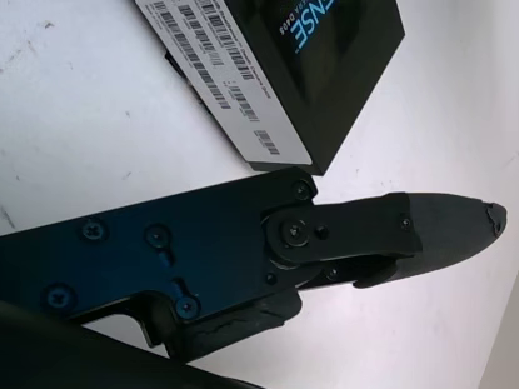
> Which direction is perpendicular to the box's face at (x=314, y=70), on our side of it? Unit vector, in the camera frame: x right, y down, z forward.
(0.75, 0.08, -0.66)
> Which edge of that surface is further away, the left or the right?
Right.
